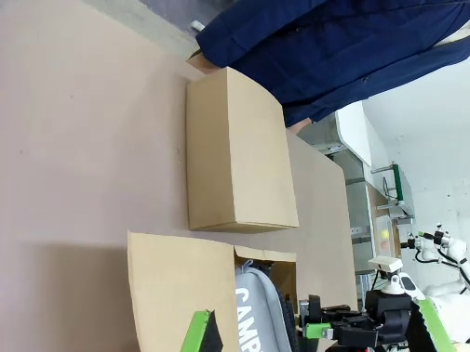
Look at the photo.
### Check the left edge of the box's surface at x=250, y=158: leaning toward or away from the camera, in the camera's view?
toward the camera

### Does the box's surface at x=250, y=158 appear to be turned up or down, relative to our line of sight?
up

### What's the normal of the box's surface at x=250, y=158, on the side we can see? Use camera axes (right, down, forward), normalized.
[0.78, -0.21, -0.59]

